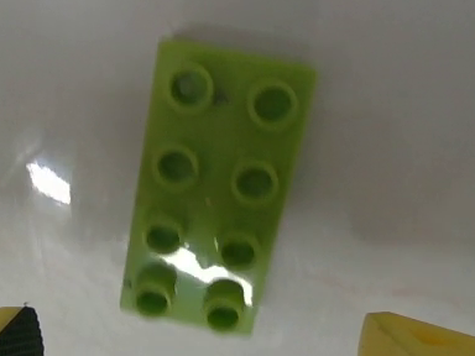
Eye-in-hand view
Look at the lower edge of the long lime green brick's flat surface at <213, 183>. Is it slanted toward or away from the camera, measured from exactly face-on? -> away
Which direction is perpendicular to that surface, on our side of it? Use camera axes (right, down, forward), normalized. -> x=-0.08, y=0.30, z=-0.95
